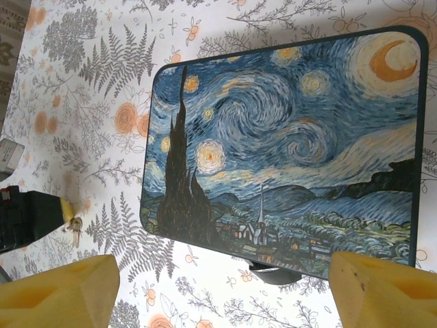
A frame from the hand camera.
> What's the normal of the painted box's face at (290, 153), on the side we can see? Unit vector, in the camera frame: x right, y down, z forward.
x=-0.51, y=-0.08, z=-0.85
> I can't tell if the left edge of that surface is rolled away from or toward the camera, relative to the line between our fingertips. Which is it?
away
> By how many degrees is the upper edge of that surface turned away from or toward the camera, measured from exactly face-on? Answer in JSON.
{"direction": "away", "degrees": 7}
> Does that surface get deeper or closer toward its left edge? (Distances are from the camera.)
deeper
